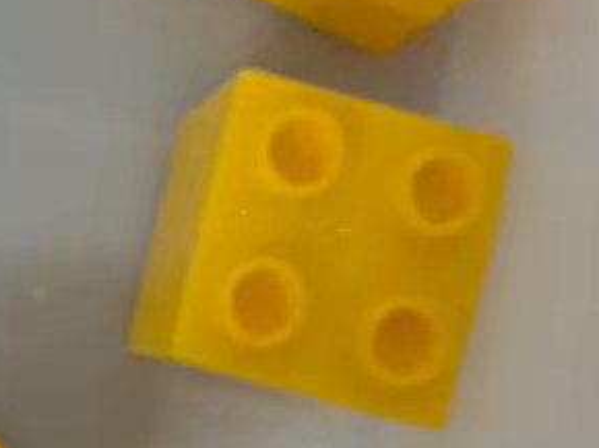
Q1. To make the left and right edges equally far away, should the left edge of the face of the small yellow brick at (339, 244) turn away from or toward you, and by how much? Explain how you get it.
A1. Normal (right, down, forward): [0.23, -0.08, -0.97]
Result: turn it 15 deg away from me

